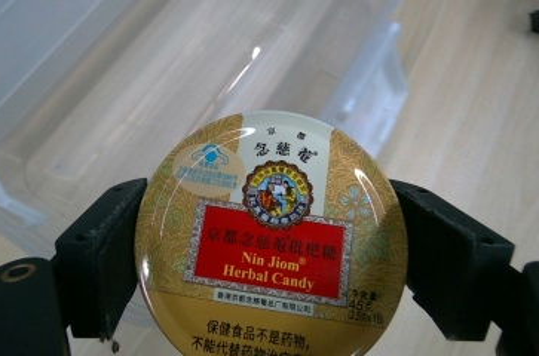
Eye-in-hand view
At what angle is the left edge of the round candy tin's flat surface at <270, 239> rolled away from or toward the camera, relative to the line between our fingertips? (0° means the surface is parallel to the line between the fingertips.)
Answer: Away by 1 degree.
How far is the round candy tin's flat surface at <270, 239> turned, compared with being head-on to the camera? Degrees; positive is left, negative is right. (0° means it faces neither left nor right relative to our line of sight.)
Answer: -5
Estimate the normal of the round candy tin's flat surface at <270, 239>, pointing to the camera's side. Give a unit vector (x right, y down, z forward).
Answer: x=0.09, y=-0.16, z=-0.98
